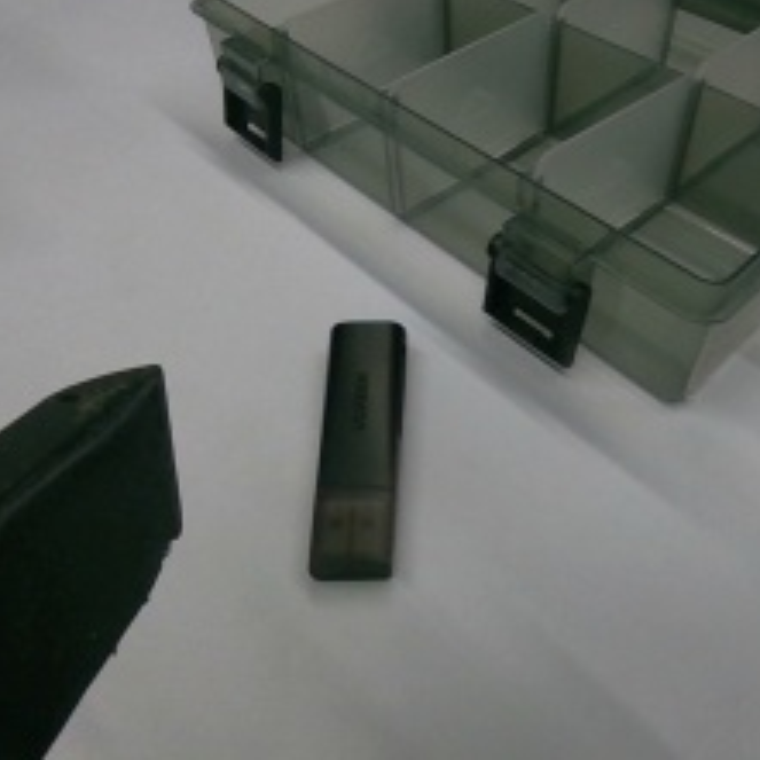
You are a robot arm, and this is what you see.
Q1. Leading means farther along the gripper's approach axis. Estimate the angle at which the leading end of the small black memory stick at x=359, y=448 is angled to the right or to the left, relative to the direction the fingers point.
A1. 2 degrees to the left

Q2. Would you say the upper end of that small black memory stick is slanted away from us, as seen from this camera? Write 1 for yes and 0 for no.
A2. 1

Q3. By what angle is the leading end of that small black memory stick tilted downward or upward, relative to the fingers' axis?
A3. 33 degrees upward

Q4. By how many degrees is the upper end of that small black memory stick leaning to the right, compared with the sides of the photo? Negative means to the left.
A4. 4

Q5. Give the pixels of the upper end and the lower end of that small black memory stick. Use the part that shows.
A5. x=369, y=322 and x=350, y=580

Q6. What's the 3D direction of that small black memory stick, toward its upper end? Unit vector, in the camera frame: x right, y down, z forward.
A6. [0.04, -0.80, 0.59]

